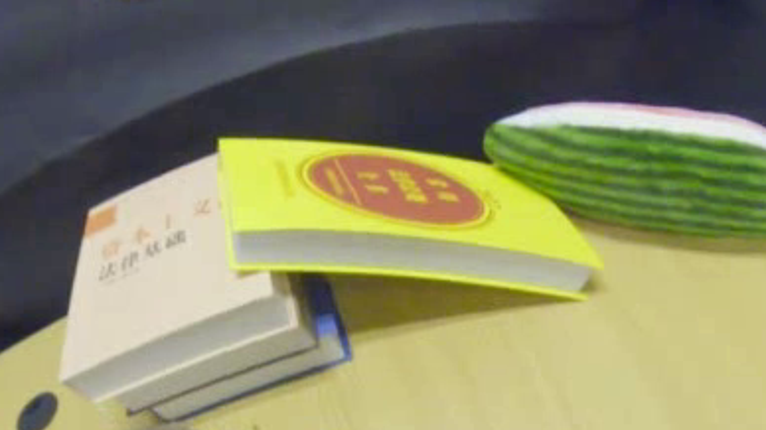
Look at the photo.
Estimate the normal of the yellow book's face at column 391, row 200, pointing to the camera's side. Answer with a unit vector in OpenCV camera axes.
[0.24, -0.83, -0.50]
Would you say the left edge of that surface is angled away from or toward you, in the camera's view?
Toward.
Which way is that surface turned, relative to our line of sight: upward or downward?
Up.
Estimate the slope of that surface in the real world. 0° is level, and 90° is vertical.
31 degrees.
